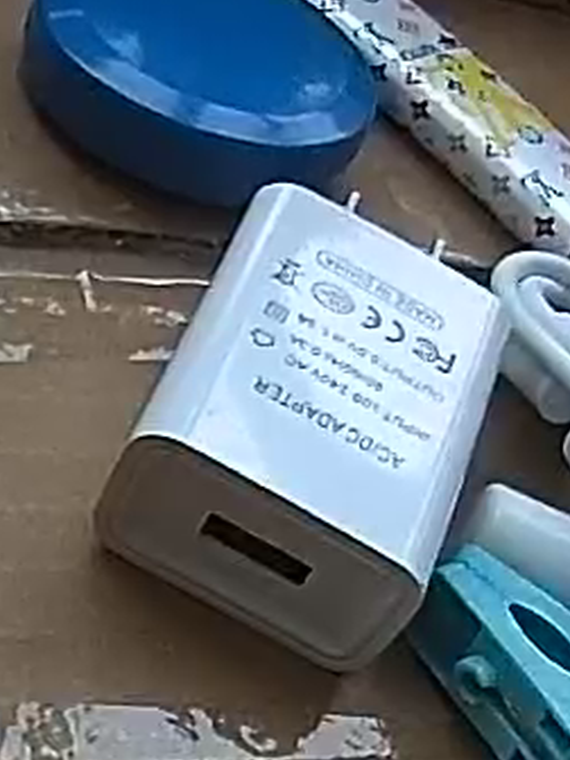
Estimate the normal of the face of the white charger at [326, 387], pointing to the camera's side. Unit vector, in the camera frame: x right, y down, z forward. (0.37, -0.60, -0.71)
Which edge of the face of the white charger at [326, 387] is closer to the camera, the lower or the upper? the lower edge
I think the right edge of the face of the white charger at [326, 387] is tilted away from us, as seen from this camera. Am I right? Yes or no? yes
